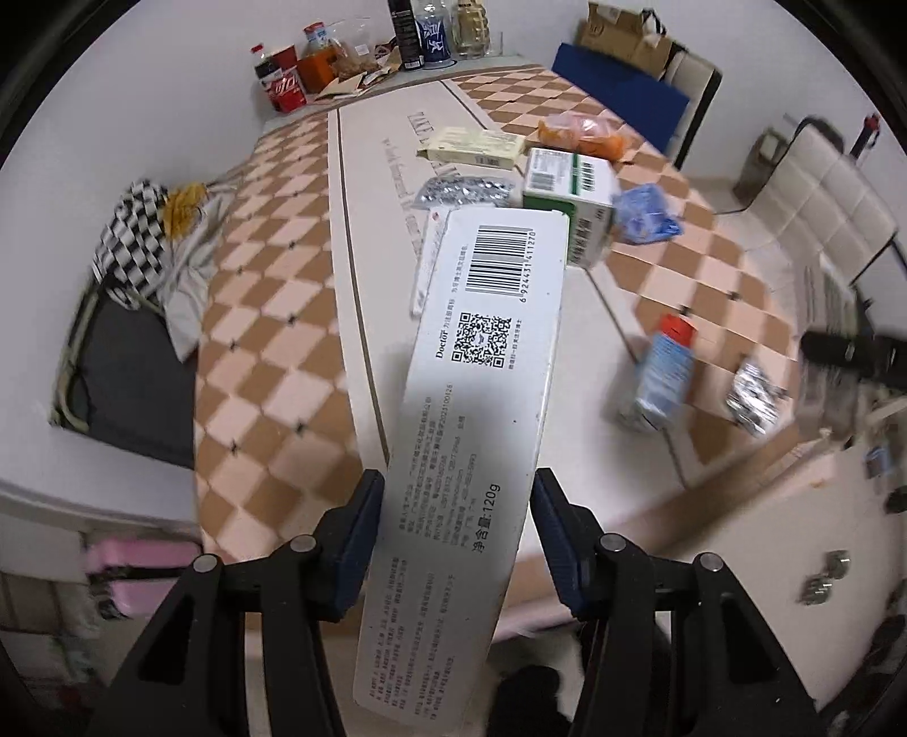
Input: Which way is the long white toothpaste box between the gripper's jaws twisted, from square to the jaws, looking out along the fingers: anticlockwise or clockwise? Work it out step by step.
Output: Ends: upper 510,202; lower 406,726
Axis, lower to upper (right, down, forward): [0.19, -0.94, 0.26]
Fingers: [-0.01, -0.22, 0.98]
Result: Clockwise.
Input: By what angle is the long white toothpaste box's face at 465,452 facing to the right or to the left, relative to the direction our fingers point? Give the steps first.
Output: Normal (right, down, forward): [-0.25, -0.32, -0.91]
Fingers: [-0.01, -0.22, 0.98]
Result: 18 degrees to the left.
